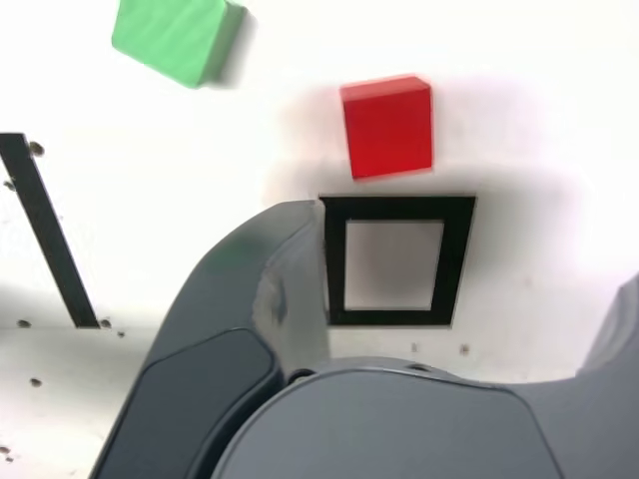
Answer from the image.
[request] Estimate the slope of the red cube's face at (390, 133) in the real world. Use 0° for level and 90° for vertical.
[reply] 4 degrees
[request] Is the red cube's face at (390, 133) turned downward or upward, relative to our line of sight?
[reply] Downward
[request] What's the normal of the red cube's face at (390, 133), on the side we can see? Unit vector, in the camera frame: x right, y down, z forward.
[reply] x=0.04, y=0.52, z=-0.86
